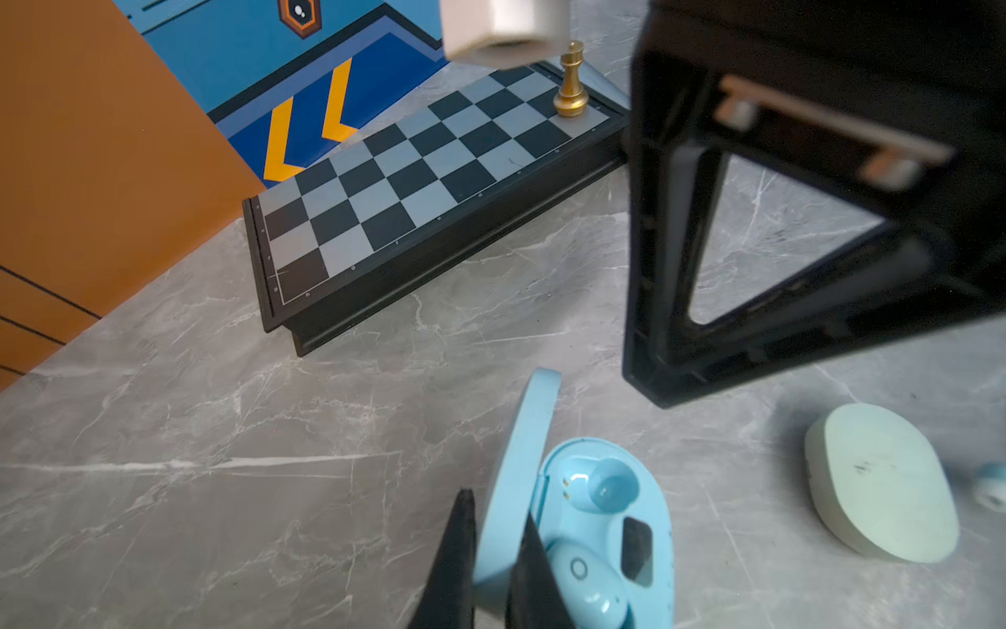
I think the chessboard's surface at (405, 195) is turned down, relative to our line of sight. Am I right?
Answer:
no
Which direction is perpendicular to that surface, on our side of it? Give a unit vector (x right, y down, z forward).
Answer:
(-0.15, -0.51, -0.84)
